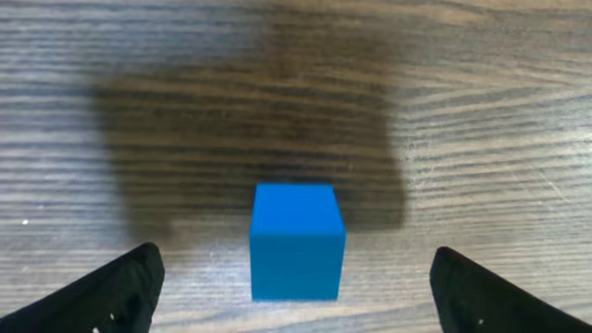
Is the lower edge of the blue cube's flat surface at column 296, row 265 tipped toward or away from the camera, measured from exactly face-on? away from the camera
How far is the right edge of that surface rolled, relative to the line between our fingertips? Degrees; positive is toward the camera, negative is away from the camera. -3
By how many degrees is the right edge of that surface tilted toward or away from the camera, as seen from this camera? away from the camera by 3 degrees
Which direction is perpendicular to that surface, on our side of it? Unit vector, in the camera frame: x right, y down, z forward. [0.04, 0.40, -0.91]
